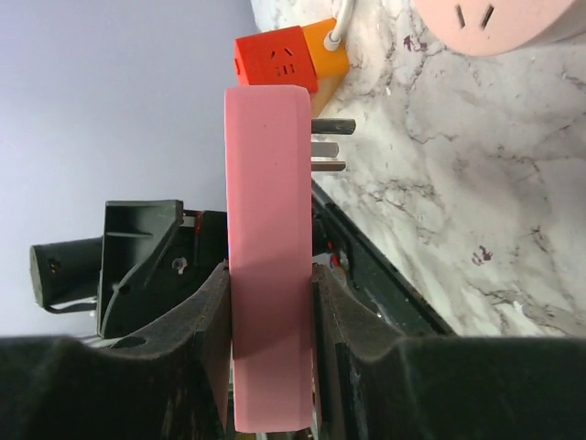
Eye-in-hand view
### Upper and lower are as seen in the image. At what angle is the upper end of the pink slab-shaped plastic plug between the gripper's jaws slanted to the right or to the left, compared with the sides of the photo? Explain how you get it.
Ends: upper (268, 85); lower (271, 432)
Result: 0 degrees

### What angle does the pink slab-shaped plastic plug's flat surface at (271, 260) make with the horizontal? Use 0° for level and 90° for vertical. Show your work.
Normal (right, down, forward): (0.04, 0.09, -0.99)
Up: (-0.94, 0.32, -0.12)
Result: 84 degrees

